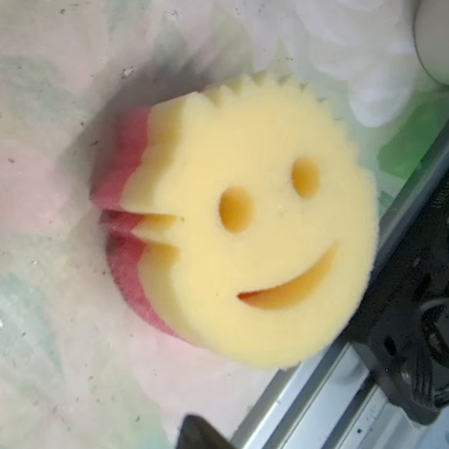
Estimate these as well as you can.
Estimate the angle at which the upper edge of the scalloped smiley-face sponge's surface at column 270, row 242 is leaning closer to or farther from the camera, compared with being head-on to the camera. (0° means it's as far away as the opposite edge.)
Closer to the camera by 7°.
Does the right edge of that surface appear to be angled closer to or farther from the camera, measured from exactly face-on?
Farther from the camera.
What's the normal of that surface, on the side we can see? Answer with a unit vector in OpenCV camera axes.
x=0.70, y=0.06, z=-0.71
